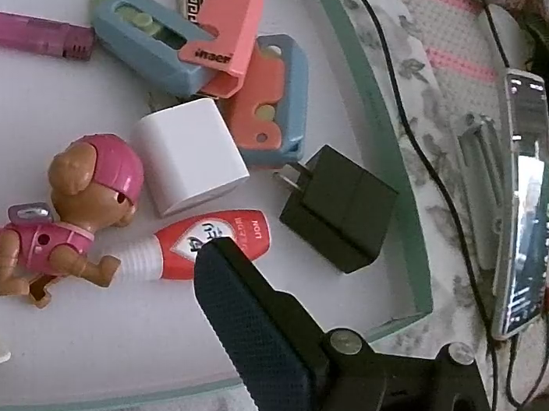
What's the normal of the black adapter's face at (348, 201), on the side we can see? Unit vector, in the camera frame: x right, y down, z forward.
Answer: (0.36, -0.32, -0.88)
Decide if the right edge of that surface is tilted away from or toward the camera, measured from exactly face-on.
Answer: away from the camera
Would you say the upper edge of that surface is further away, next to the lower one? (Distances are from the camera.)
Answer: yes
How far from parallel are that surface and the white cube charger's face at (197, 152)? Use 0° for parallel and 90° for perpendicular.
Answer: 7°
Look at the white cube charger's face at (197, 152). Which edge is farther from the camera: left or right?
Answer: the right edge
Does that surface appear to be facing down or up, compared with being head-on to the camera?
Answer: up
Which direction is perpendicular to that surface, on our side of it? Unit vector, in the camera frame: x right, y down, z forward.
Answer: (0.47, -0.29, -0.83)
